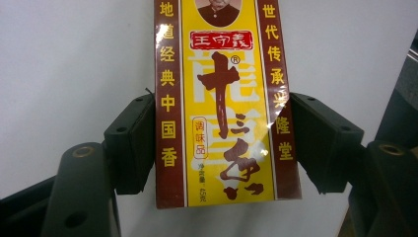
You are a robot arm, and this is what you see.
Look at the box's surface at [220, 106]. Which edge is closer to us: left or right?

The left edge

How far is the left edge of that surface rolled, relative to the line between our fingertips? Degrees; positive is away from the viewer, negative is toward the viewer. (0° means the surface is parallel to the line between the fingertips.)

-6

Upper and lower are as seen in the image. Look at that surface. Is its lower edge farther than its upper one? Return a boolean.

False

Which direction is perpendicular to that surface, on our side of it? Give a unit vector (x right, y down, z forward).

[0.10, -0.19, -0.98]

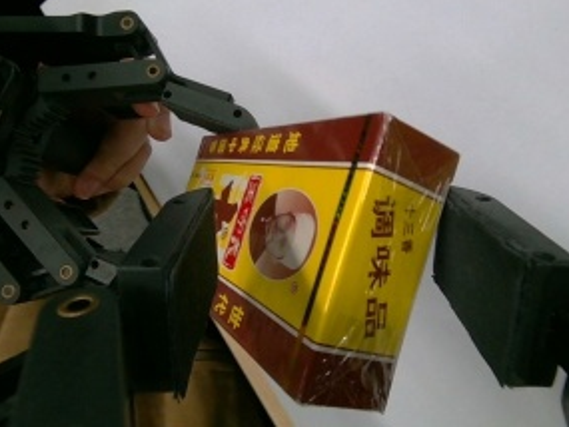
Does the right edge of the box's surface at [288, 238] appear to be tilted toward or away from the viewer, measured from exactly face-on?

Toward the viewer

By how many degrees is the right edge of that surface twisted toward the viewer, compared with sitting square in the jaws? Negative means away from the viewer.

53

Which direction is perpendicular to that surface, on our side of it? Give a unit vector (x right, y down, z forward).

[-0.81, -0.26, -0.53]

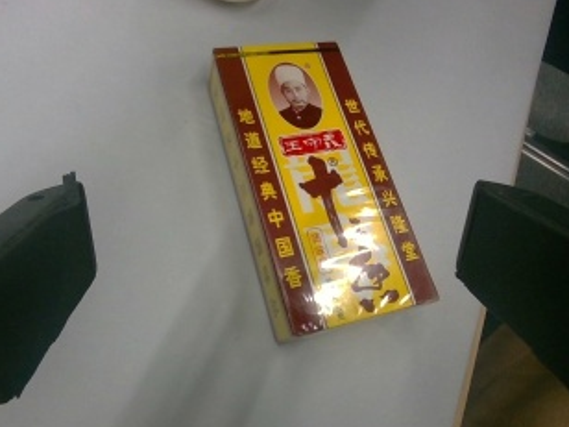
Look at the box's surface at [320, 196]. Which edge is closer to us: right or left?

The left edge

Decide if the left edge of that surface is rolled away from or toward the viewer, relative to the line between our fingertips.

Toward the viewer

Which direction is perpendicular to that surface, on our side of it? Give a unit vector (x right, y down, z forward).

[0.28, -0.37, -0.89]

